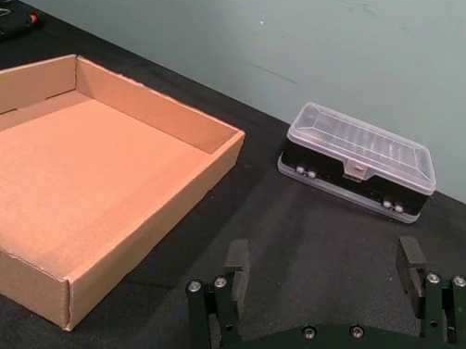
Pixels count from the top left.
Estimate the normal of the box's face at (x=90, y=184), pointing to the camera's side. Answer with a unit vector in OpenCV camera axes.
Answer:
(0.22, -0.77, -0.60)
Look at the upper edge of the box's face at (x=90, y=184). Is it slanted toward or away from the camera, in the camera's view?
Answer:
away from the camera
